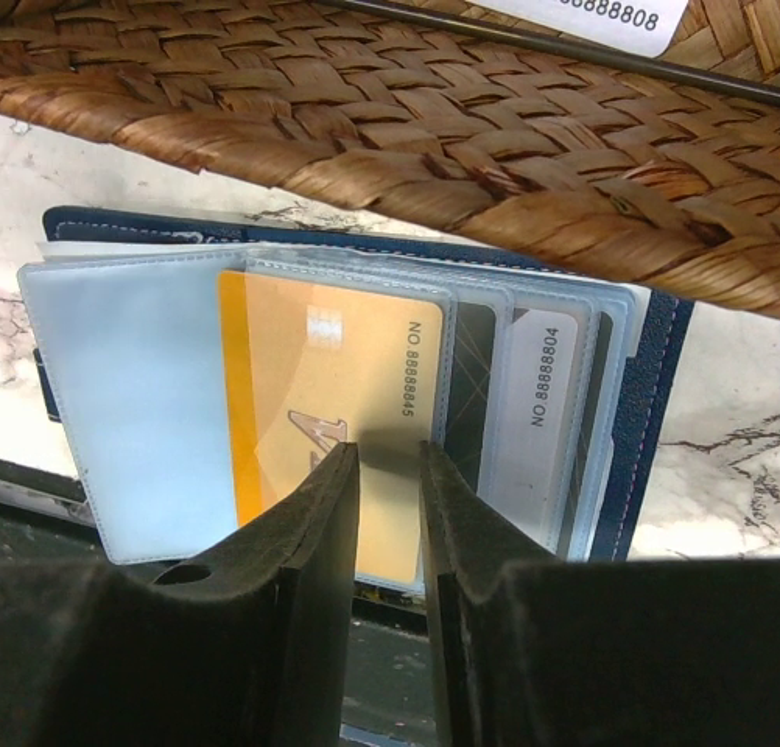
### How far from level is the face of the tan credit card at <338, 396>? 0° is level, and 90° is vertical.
0 degrees

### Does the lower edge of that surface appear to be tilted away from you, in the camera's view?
yes

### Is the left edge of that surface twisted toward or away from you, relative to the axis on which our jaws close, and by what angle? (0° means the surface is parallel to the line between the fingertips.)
15 degrees away

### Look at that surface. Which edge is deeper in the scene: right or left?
left

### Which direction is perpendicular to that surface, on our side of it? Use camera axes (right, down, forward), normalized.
x=-0.29, y=0.46, z=-0.84

